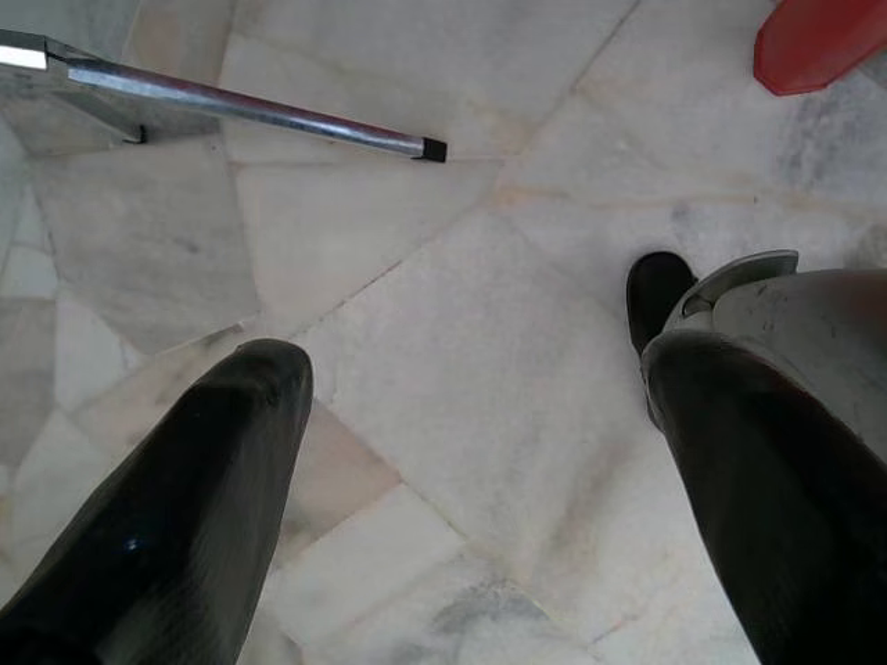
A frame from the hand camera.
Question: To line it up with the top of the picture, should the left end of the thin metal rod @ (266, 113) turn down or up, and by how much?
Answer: turn it 13° down

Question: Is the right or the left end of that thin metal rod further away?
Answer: the right end

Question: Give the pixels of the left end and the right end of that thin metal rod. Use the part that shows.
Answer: (67, 67) and (427, 149)

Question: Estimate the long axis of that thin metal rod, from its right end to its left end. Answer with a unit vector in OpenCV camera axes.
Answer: x=-0.73, y=0.05, z=-0.68

